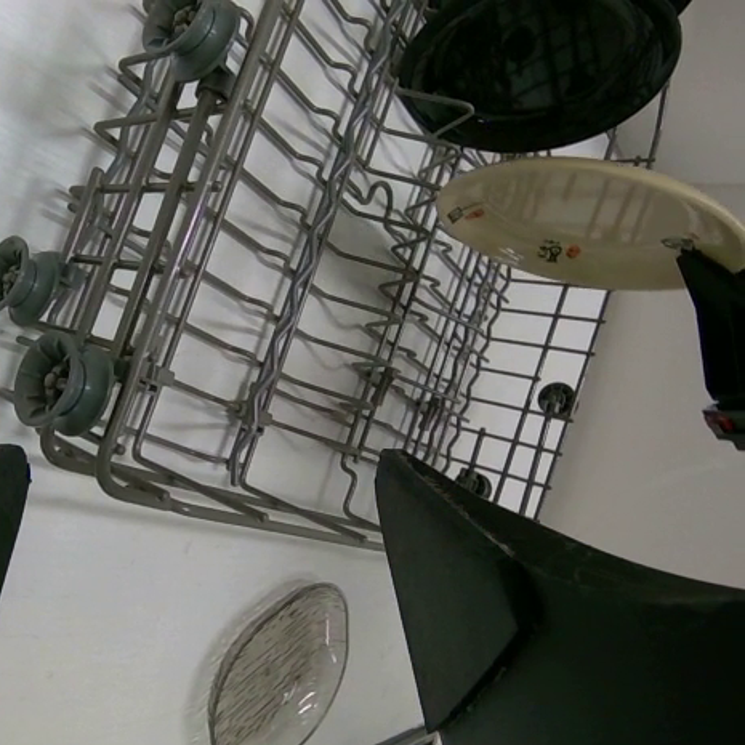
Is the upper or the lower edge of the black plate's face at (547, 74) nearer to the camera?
upper
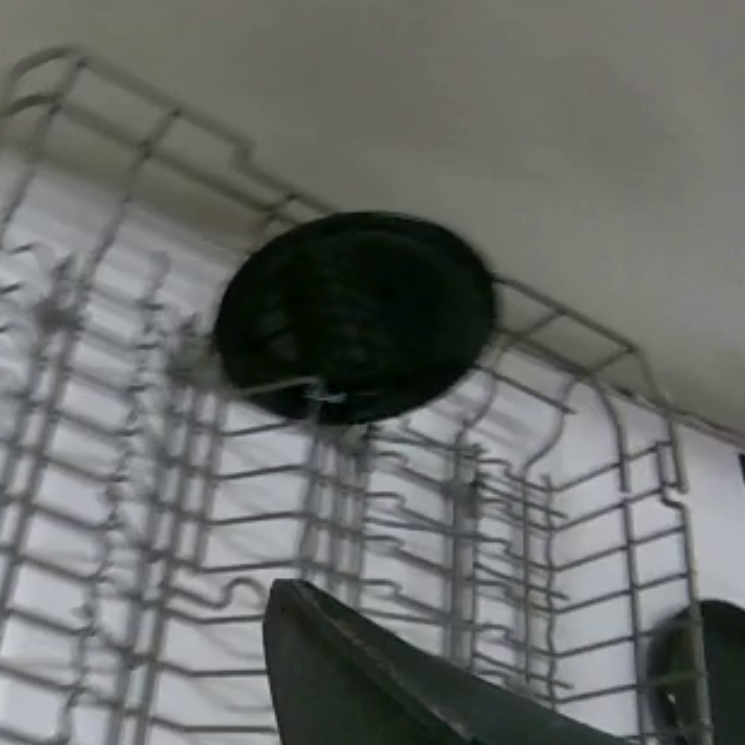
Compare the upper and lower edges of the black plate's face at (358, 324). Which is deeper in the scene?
lower
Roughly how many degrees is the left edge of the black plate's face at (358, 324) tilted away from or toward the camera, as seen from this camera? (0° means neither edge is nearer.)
6° toward
